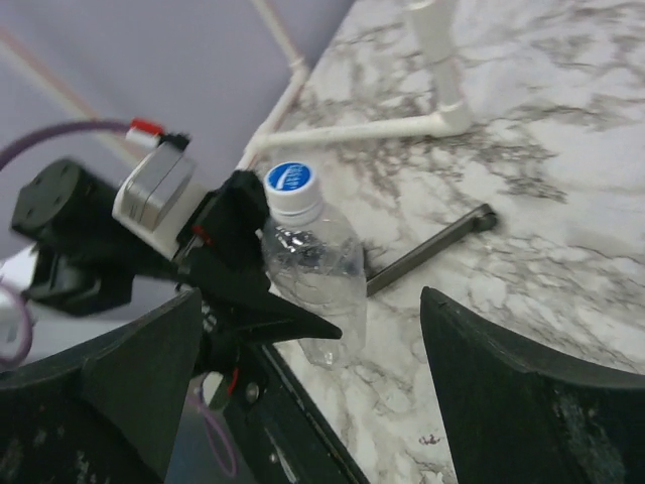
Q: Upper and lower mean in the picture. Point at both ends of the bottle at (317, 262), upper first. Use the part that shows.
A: (275, 166) and (359, 360)
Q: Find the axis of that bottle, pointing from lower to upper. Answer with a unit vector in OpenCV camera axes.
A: [-0.28, -0.71, -0.64]
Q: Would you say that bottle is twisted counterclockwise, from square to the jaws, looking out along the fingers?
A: yes
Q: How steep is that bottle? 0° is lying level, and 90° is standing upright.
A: 58 deg
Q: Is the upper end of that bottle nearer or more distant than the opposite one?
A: nearer
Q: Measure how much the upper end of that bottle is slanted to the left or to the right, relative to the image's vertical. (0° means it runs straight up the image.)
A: to the left by 23 deg
